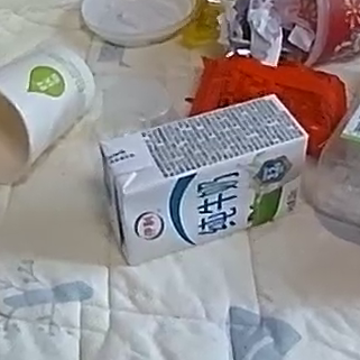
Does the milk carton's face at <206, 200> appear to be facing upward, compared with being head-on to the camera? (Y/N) N
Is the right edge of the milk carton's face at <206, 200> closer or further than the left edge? Further
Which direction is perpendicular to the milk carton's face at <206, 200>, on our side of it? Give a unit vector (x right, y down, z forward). (0.36, 0.66, -0.66)
